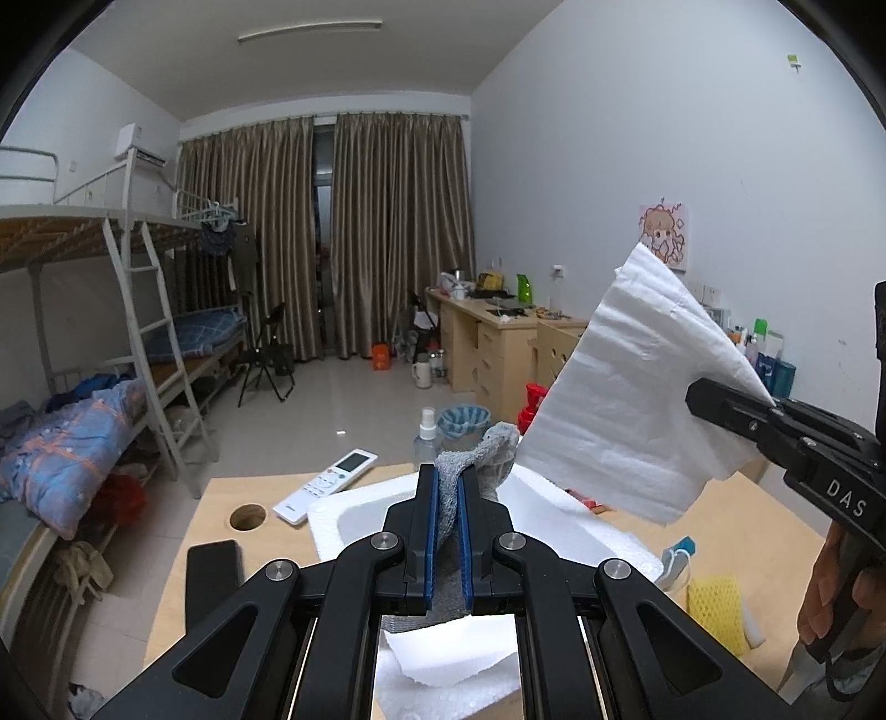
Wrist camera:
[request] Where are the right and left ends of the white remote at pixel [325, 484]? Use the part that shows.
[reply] [373, 450] and [278, 517]
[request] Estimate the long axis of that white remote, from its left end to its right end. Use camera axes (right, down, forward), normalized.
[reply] (0.49, -0.26, 0.83)
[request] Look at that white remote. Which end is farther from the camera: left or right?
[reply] The right end
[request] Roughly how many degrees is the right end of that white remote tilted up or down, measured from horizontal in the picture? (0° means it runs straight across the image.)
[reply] Up by 35°
